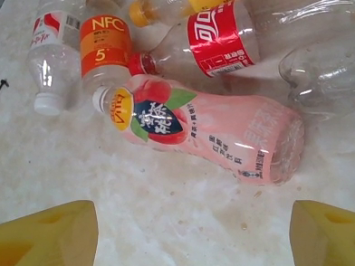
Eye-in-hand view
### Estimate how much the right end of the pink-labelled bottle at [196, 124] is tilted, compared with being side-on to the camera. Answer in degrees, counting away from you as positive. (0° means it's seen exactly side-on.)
-34

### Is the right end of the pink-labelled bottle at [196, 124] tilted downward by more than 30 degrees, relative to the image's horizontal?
no

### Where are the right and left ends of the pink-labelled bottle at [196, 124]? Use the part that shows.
[301, 152] and [93, 96]

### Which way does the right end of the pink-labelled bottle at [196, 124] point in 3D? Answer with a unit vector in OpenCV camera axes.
[0.80, 0.24, -0.55]

